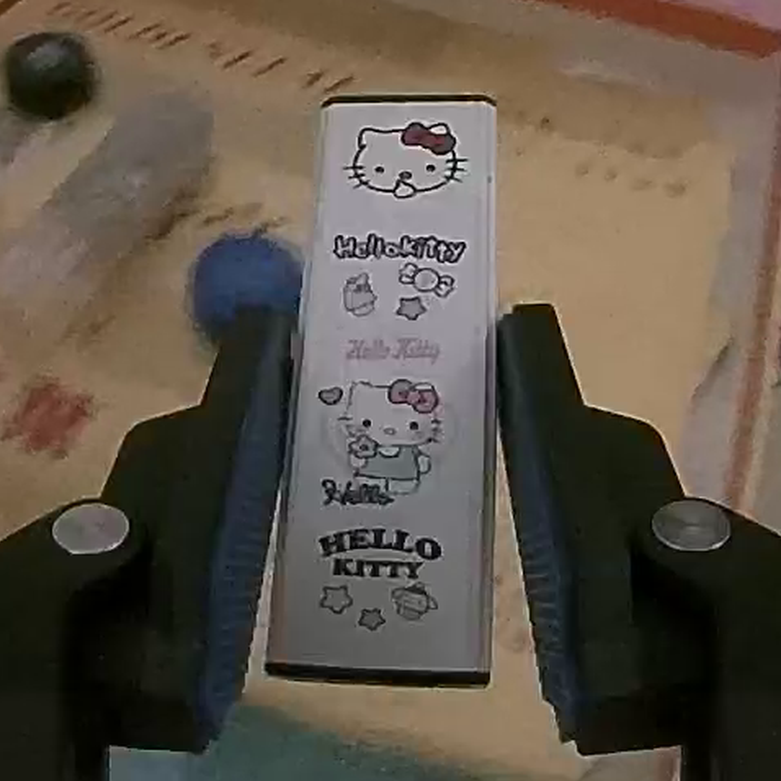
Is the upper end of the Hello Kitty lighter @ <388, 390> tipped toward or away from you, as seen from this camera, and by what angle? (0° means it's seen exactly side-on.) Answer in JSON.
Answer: {"direction": "away", "degrees": 21}
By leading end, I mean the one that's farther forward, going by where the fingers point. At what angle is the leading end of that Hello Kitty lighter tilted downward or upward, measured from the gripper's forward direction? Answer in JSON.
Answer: {"direction": "up", "degrees": 38}
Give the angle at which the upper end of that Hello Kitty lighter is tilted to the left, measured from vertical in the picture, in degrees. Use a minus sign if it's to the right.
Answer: -3
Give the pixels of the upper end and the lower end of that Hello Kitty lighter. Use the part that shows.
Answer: <403, 95> and <373, 682>
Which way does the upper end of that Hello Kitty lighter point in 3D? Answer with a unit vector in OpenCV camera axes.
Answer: [0.05, -0.94, 0.33]
